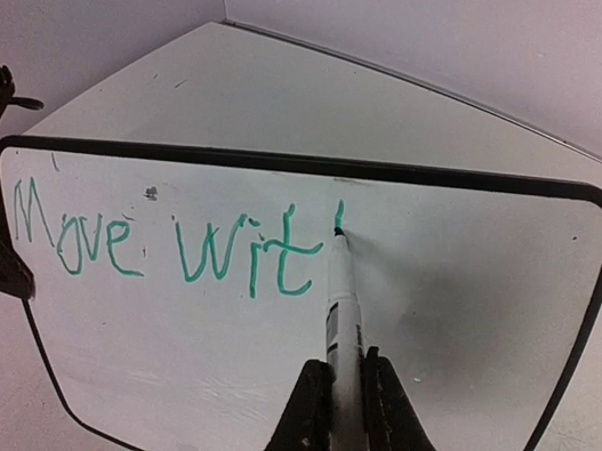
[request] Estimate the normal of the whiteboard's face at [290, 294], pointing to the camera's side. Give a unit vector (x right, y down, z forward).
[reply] (-0.23, 0.34, -0.91)
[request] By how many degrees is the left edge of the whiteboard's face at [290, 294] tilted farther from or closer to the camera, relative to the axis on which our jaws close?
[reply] Farther from the camera by 8 deg
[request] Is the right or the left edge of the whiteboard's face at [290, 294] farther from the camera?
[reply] The left edge
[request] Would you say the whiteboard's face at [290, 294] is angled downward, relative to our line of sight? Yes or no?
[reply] Yes
